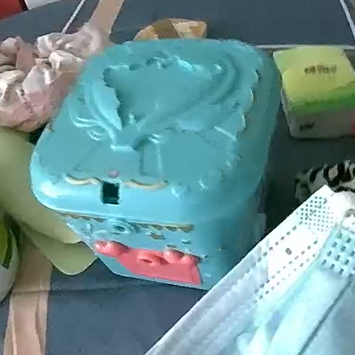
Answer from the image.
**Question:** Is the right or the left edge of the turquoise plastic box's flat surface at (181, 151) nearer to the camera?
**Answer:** Right.

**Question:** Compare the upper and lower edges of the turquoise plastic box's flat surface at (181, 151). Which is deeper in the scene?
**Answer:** Upper.

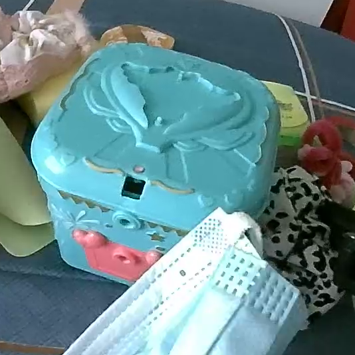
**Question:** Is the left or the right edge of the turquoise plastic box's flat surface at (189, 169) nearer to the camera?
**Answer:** Left.

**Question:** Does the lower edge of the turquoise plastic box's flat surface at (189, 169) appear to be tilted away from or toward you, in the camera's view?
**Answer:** Toward.

